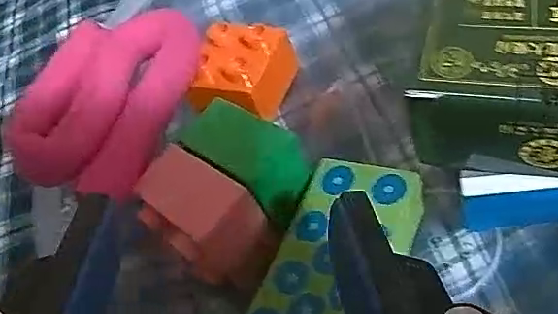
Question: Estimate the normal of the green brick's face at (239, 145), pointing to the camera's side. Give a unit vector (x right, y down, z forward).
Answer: x=-0.30, y=-0.55, z=-0.78

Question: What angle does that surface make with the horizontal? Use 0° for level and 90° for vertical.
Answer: 3°.

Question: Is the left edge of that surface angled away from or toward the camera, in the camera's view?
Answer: Away from the camera.

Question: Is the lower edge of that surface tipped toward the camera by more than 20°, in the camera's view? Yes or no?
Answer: Yes.

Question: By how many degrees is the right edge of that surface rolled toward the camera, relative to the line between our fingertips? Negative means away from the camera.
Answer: 21

